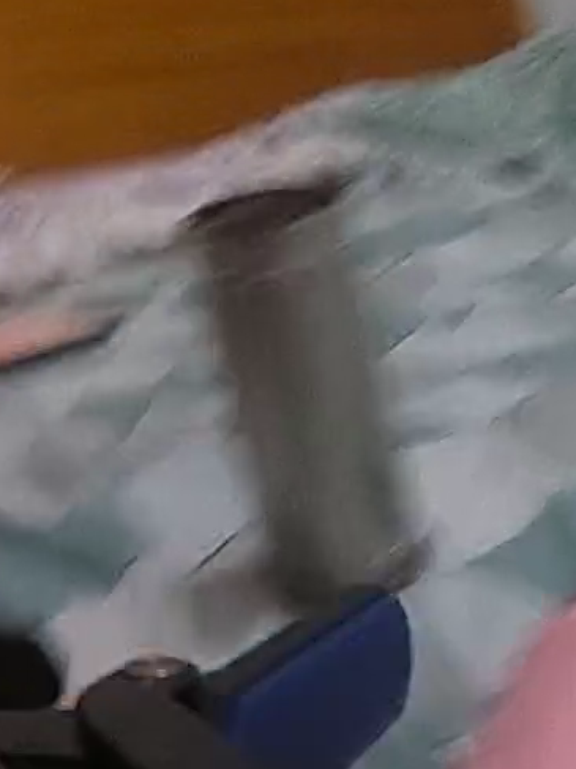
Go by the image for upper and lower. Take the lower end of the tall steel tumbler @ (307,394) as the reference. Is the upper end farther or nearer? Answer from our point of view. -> Nearer.
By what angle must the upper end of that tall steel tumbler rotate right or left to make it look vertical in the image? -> Turn it right by 11°.
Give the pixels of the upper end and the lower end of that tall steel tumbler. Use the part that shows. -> (272,187) and (352,599)
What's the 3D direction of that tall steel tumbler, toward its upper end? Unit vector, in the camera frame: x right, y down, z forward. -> x=-0.18, y=-0.92, z=-0.34
